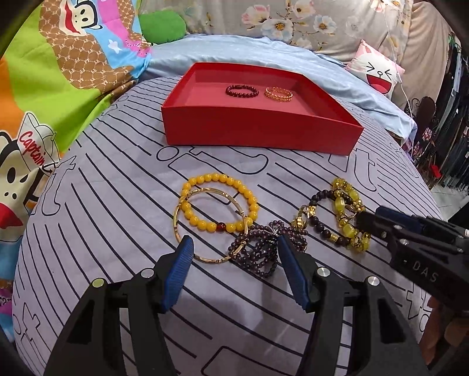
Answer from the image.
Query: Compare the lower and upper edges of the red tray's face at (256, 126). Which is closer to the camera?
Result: Upper.
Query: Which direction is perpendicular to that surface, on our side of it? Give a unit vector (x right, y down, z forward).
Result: (0.05, 0.80, -0.60)
